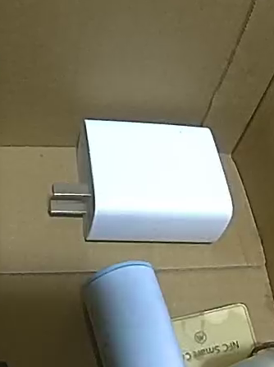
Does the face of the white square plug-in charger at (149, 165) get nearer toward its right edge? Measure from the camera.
no
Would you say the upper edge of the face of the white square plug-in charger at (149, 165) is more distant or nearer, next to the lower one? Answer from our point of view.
more distant
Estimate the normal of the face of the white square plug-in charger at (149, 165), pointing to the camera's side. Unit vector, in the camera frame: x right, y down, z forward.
(0.22, -0.57, -0.79)
